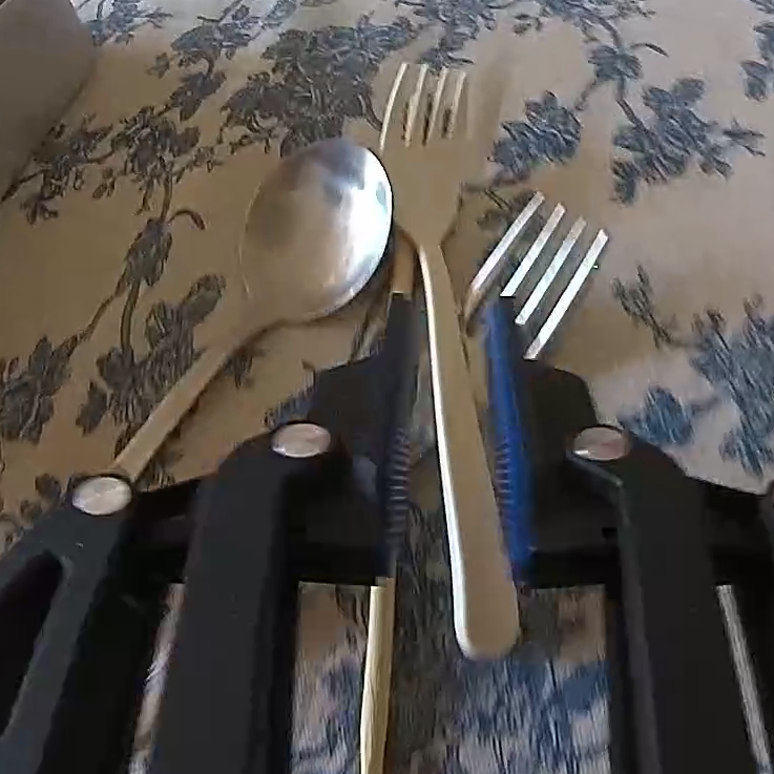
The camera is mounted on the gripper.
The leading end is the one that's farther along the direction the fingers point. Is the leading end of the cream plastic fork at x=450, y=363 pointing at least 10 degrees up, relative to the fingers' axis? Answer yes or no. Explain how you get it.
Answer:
Ends: upper x=412, y=63; lower x=491, y=658
Axis, lower to upper (right, down, forward): [-0.07, -0.93, 0.37]
Fingers: [0.08, -0.57, 0.82]
Result: Yes
